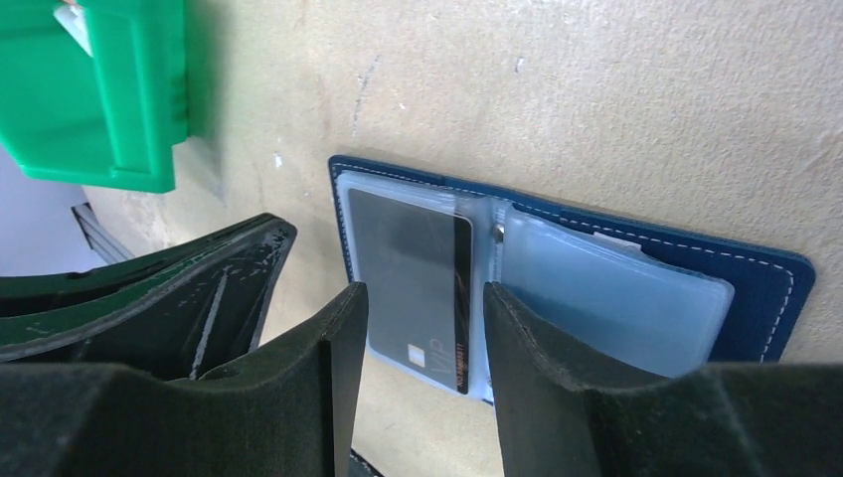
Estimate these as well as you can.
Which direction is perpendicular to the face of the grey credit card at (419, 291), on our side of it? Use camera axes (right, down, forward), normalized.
(-0.58, 0.43, -0.70)
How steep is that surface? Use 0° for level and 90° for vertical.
3°
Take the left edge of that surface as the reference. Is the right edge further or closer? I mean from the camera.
closer
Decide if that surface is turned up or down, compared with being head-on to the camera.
down
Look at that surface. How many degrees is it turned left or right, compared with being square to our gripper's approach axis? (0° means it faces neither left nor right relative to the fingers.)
36° left
